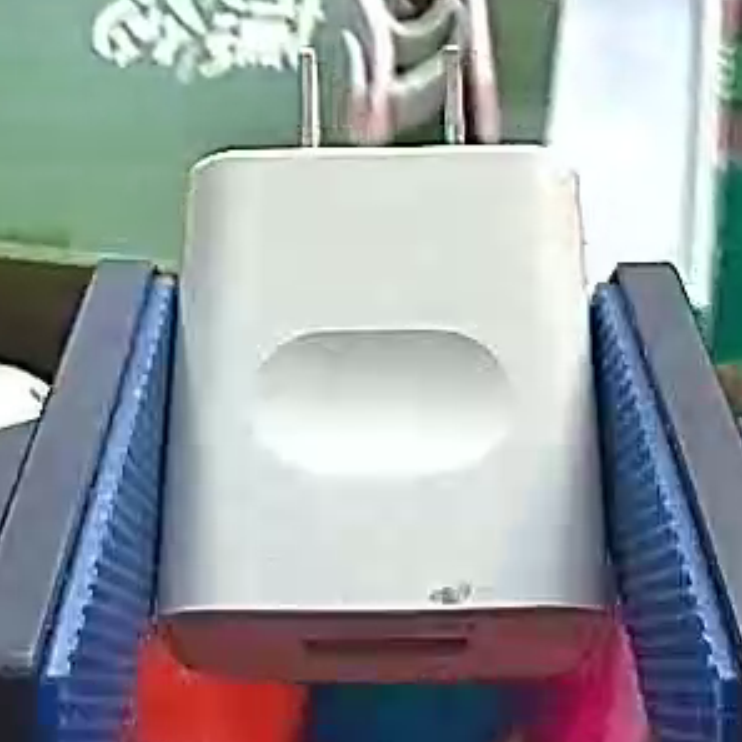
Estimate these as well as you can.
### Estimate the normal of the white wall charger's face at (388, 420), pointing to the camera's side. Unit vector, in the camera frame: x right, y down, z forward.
x=-0.04, y=-0.34, z=-0.94

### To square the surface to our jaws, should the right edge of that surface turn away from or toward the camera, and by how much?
Turn it 3 degrees away from the camera

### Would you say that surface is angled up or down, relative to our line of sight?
Up

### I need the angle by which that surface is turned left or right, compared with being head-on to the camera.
2 degrees left

